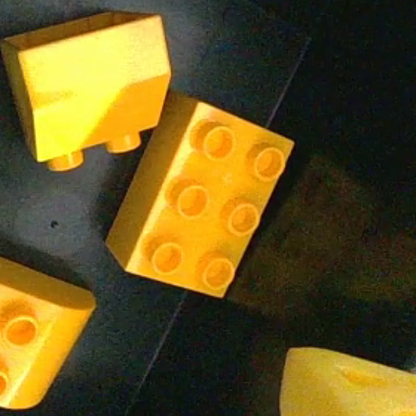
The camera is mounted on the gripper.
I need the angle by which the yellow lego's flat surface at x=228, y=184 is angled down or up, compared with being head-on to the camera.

down by 20°

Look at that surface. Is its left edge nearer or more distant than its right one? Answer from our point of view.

nearer

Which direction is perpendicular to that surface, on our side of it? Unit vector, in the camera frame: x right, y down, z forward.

[0.42, 0.34, -0.84]

